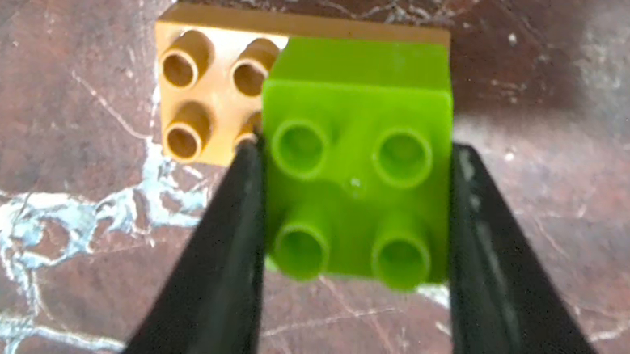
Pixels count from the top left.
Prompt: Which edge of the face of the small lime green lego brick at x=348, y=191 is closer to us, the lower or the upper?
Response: Upper.

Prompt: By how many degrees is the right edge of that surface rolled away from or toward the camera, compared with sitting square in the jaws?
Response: 5 degrees toward.

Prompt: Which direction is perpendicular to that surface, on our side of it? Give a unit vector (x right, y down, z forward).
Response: (-0.16, 0.46, -0.88)

